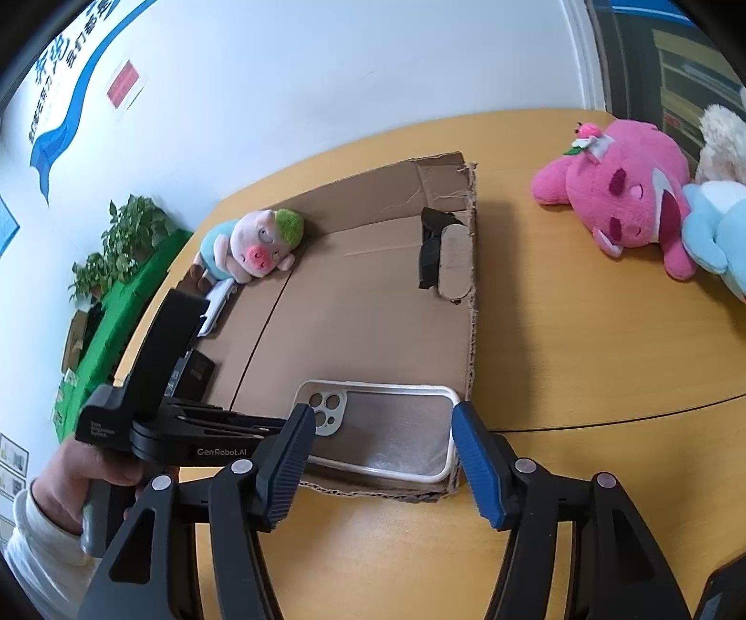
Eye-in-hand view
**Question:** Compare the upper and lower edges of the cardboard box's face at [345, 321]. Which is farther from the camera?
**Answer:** Upper.

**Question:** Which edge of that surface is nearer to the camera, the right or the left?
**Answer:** Right.

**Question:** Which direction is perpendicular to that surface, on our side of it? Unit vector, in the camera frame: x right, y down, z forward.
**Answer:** x=-0.37, y=-0.59, z=-0.72

